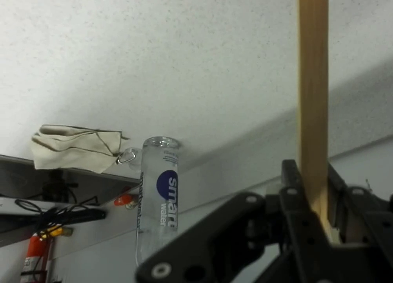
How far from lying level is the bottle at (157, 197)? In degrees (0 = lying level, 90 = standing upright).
88 degrees
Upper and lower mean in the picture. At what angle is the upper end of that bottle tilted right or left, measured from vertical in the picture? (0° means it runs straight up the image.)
4 degrees right
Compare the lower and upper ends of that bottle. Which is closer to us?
the lower end
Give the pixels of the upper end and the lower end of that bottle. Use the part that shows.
(161, 136) and (153, 264)
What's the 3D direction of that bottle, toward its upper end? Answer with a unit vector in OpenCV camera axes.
[0.00, -0.90, 0.43]
